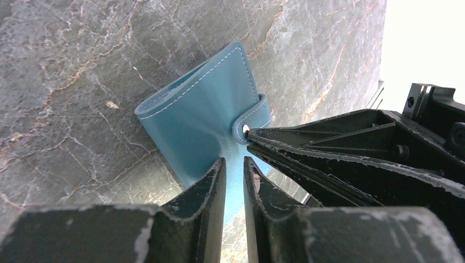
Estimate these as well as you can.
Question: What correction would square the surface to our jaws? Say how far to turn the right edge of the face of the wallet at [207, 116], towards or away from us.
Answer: turn it 41 degrees towards us

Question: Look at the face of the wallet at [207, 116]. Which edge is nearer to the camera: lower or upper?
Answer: upper

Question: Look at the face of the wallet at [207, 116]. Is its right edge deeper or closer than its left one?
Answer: deeper

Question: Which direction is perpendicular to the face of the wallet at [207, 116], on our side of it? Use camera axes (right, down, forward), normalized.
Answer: (0.66, 0.27, -0.71)

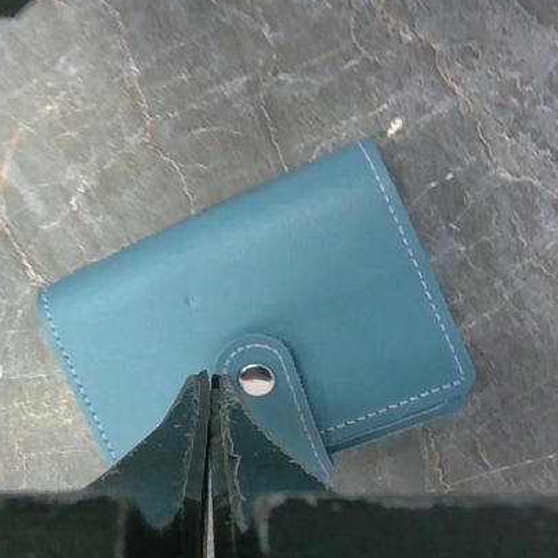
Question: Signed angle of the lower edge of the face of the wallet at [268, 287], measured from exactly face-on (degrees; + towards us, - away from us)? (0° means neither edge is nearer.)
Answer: -3

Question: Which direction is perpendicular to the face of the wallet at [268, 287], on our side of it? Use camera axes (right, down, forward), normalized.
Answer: (-0.07, 0.04, -1.00)

